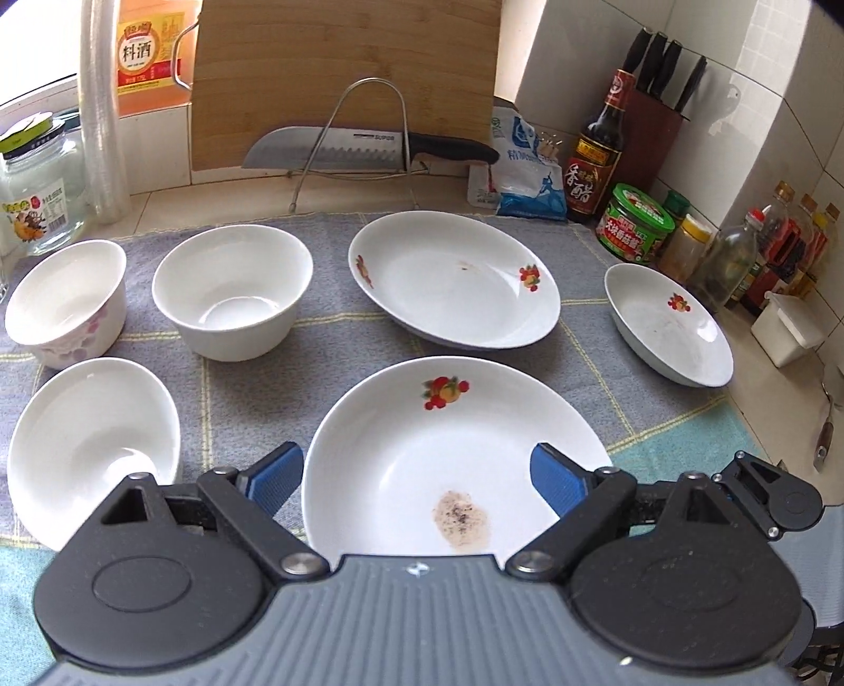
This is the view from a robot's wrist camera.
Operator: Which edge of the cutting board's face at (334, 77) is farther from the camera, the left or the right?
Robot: right
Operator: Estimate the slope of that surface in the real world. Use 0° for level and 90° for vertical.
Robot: 71°
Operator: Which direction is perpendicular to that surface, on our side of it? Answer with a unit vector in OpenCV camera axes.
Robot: [0.45, 0.46, -0.77]
